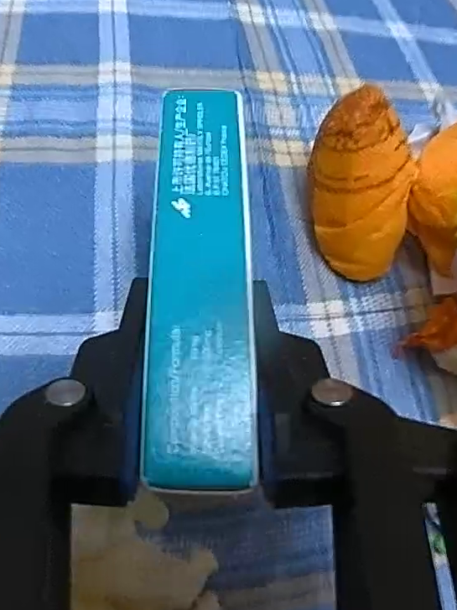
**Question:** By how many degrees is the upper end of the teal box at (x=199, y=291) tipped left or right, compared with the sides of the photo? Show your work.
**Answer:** Ends: upper (x=201, y=90); lower (x=198, y=491)
Result: 0 deg

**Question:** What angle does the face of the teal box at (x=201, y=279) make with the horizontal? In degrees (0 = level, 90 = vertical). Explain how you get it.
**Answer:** Normal (right, down, forward): [0.04, -0.36, -0.93]
Up: [0.22, -0.35, -0.91]
Result: 10 deg

